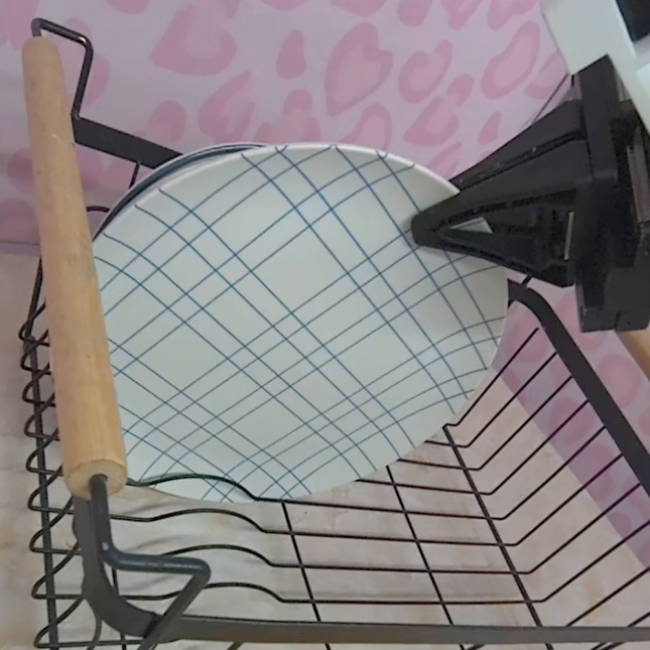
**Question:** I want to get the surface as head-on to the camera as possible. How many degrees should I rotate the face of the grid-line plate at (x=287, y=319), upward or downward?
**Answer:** turn it 42° upward

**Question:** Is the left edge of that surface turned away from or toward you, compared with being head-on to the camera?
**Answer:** toward me

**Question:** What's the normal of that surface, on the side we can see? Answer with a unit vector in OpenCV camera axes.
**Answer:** [0.20, 0.66, -0.72]

